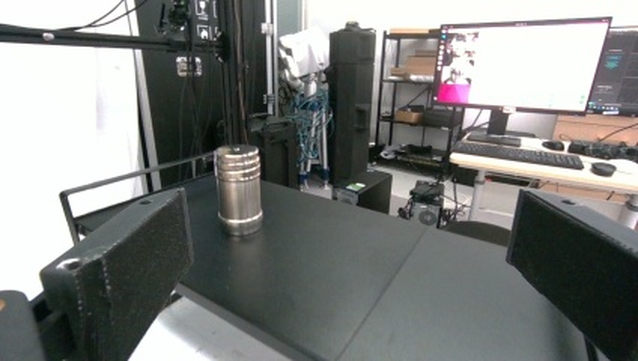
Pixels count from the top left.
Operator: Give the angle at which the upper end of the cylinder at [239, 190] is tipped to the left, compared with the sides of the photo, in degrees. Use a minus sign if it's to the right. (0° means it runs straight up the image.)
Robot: 1
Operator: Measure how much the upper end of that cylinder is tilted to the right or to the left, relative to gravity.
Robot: 2° to the right
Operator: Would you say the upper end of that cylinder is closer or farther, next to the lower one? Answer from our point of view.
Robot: closer
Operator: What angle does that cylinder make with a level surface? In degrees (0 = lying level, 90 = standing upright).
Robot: 87°
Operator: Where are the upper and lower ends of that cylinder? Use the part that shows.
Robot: [238, 145] and [240, 235]
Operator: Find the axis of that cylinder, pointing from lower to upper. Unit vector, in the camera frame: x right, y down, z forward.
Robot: (0.06, -0.93, -0.35)
